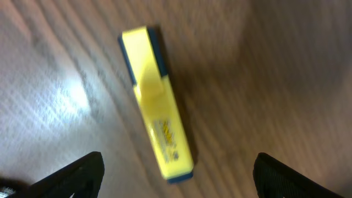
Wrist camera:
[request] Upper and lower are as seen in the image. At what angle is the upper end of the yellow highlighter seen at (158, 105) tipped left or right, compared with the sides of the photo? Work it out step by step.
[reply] Ends: upper (134, 29); lower (181, 181)
Result: 17 degrees left.
